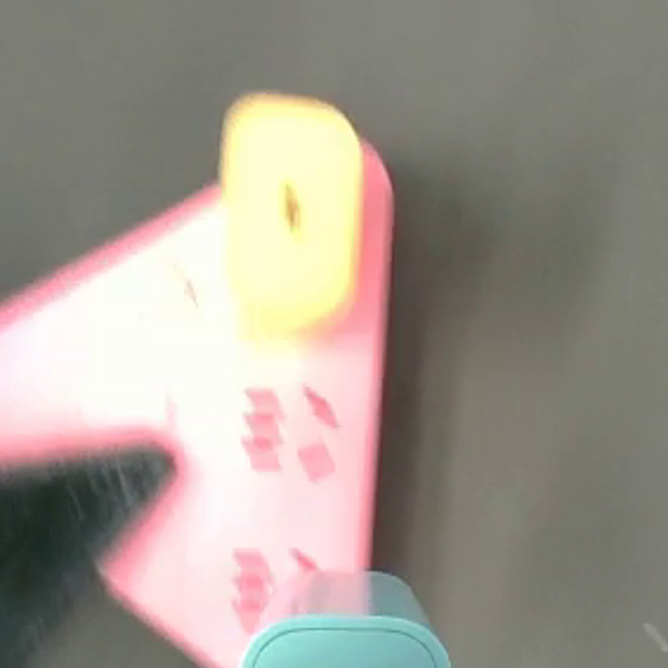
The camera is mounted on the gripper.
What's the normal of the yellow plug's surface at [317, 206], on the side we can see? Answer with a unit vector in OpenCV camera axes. (0.01, -0.11, -0.99)
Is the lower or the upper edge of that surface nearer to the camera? the lower edge
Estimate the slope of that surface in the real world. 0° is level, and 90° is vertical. 31°
